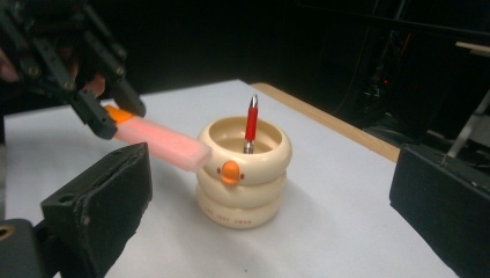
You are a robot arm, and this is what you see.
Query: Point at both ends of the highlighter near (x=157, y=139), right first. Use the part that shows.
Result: (x=207, y=163) and (x=101, y=112)
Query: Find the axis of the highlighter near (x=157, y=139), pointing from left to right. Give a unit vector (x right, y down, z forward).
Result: x=0.86, y=0.35, z=-0.37
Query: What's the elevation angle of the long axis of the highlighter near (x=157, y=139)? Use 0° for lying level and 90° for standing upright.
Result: 1 degree
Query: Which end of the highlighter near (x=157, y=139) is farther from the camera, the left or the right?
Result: The left end
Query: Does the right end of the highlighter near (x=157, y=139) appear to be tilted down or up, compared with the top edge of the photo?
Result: Down
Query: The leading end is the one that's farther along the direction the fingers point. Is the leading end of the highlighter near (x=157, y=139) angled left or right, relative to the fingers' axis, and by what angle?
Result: Left by 62 degrees
